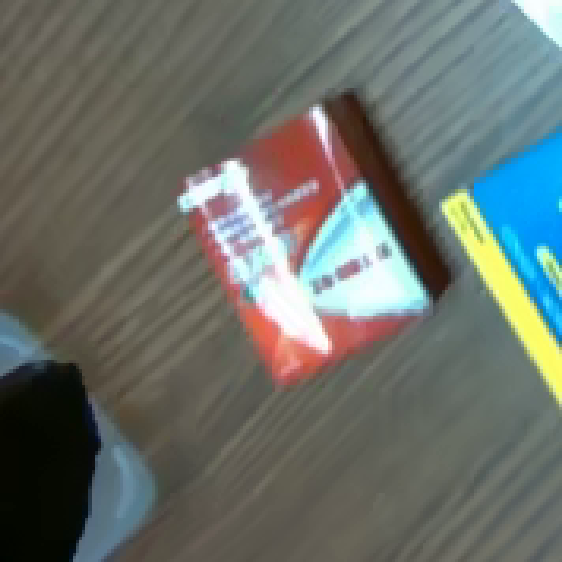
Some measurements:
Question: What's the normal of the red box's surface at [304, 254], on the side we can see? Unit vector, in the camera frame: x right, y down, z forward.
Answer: (-0.39, 0.24, -0.89)

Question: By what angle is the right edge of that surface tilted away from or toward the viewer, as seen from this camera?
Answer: 22 deg toward the viewer

